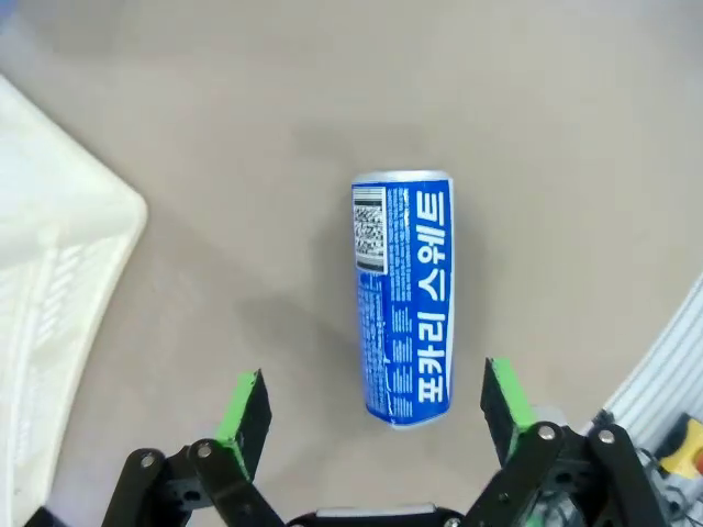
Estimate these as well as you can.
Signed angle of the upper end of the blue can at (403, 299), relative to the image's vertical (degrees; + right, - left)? -2
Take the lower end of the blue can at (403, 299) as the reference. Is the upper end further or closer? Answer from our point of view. Closer.
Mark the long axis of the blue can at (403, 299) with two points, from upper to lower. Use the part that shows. (398, 171) and (405, 427)
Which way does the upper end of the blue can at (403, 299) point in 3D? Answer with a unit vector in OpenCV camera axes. (-0.06, -0.98, -0.19)
